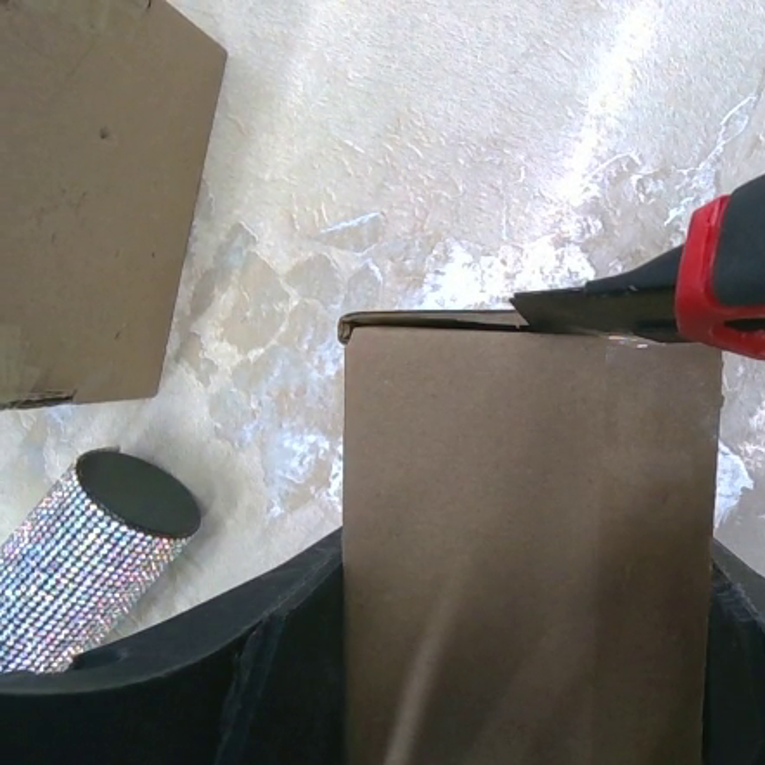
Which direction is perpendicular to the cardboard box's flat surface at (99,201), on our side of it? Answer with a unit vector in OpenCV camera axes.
x=0.93, y=0.25, z=-0.27
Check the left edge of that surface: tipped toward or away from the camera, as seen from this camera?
toward
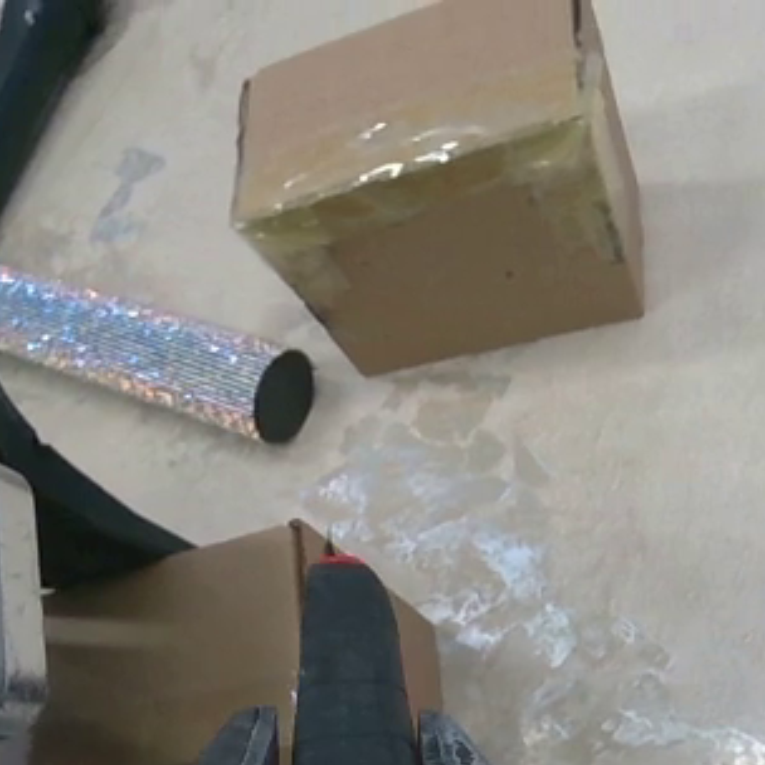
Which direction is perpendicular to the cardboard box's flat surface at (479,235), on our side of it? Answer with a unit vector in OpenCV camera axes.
x=0.00, y=0.86, z=-0.51
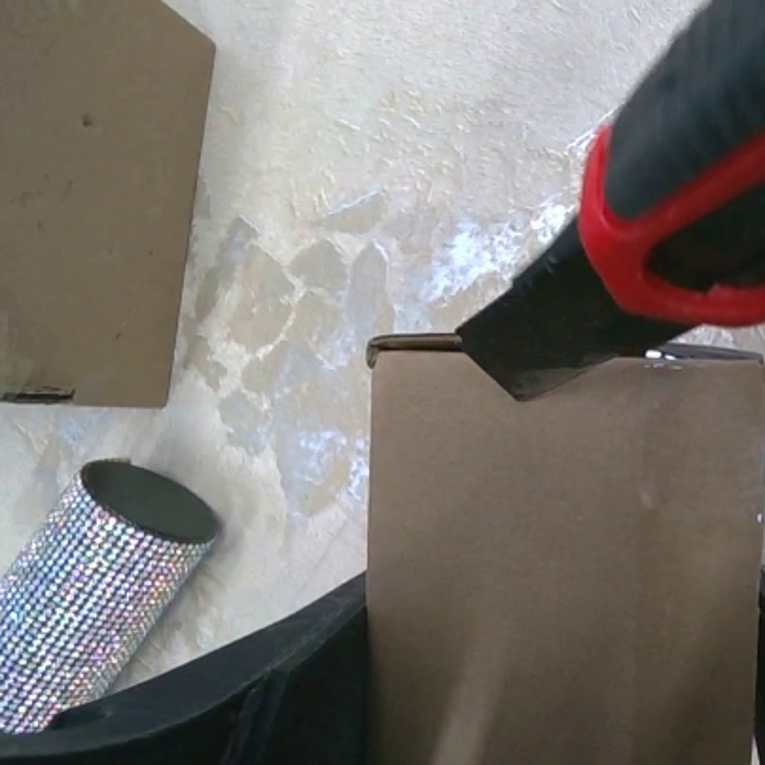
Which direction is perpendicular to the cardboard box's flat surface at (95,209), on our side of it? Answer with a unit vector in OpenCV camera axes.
x=0.91, y=0.15, z=-0.38
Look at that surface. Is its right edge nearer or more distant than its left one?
more distant
